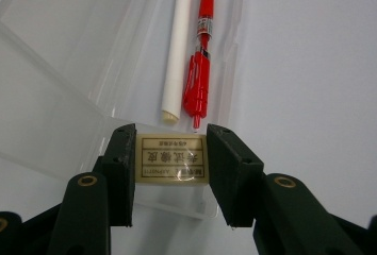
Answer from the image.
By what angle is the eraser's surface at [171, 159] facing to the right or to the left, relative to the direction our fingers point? Right by 3°.
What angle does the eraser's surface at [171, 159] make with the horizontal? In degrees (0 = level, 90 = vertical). 5°.
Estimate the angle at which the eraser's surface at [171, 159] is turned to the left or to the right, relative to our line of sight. Right by 8°.
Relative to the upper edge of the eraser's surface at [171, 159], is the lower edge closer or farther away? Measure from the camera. Closer.
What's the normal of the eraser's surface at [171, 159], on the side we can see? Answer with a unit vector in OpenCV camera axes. (0.19, -0.33, -0.93)
